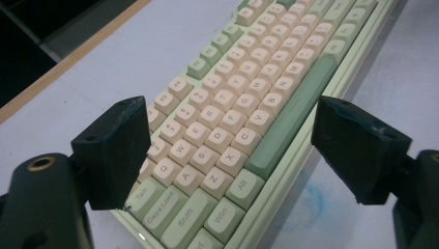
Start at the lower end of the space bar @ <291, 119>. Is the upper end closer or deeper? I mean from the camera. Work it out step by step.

Ends: upper <331, 59>; lower <254, 173>
Axis, lower to upper (right, down, forward): (0.59, -0.74, 0.32)
Result: Deeper.

